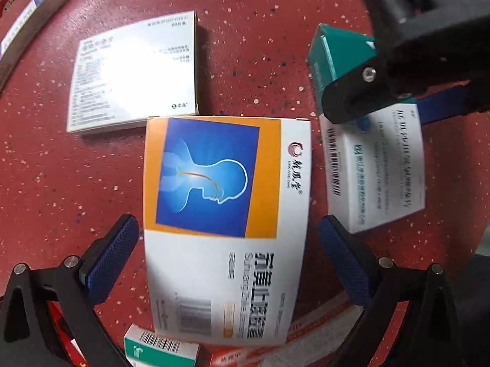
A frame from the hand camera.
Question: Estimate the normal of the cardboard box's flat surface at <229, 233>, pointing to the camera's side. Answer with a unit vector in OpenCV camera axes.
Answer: [0.03, 0.08, -1.00]

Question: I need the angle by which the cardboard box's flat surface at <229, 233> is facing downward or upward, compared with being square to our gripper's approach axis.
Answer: Upward by 19°

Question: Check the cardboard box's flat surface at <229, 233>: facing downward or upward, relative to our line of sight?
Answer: Downward

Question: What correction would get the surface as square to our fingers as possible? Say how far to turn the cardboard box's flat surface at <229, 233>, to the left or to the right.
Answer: Turn it to the right by 3°

